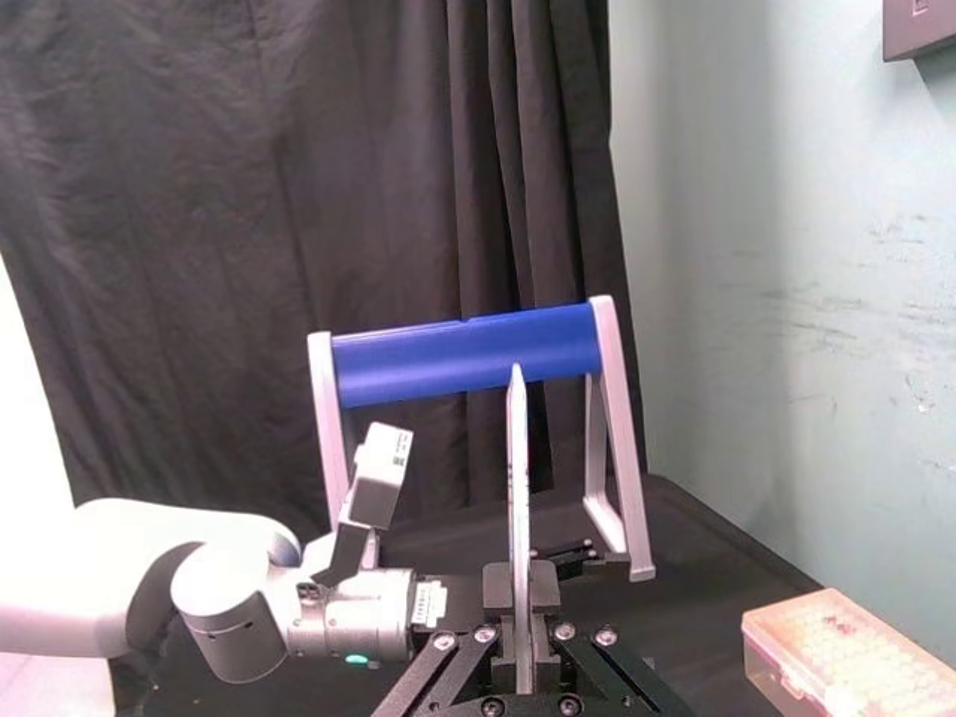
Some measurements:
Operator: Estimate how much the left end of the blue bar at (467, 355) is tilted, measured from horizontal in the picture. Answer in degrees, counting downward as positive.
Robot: 9
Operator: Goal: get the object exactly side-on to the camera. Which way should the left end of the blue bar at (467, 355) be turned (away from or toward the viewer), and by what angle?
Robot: Turn it away from the viewer by 5°.
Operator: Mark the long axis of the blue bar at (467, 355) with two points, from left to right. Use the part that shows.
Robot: (336, 377) and (596, 334)
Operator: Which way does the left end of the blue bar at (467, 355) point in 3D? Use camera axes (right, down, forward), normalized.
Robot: (-0.98, 0.16, -0.10)
